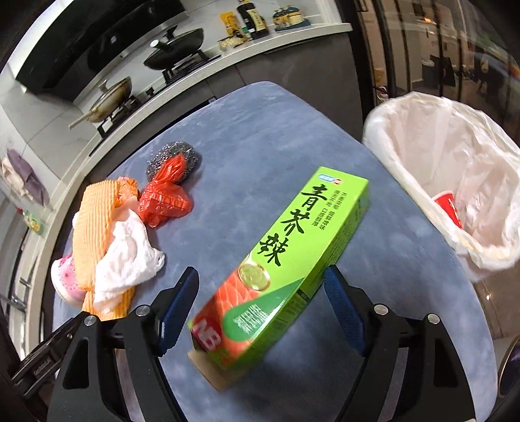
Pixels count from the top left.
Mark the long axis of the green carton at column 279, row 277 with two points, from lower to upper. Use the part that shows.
column 196, row 374 and column 351, row 169
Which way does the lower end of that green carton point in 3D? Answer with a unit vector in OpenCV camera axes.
(-0.61, 0.74, -0.28)
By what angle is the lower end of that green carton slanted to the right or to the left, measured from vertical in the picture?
to the left by 37 degrees
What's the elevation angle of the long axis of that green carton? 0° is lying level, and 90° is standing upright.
0 degrees
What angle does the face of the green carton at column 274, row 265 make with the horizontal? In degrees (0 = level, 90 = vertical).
1 degree
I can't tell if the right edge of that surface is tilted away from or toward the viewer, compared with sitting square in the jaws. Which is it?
toward the viewer
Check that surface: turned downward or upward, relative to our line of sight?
upward
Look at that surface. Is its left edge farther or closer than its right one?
farther
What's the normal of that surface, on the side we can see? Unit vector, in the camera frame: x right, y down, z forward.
(-0.33, -0.57, -0.75)
